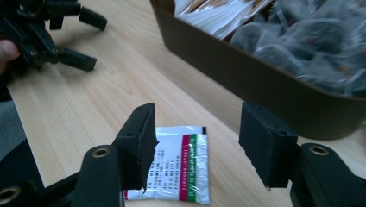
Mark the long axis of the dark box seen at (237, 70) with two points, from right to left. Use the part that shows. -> (349, 136) and (143, 16)
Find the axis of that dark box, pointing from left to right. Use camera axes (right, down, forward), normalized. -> x=0.65, y=0.56, z=-0.52
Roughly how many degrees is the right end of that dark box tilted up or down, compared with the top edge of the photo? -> Down by 30°.
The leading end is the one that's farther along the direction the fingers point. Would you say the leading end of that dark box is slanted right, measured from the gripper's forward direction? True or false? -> False.
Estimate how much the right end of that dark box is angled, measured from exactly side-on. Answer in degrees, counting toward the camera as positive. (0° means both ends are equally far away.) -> 33
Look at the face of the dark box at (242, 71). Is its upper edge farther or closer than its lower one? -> Closer.
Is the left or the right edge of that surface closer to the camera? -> Right.
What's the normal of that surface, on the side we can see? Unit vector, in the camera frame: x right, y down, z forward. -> x=-0.74, y=0.63, z=-0.24
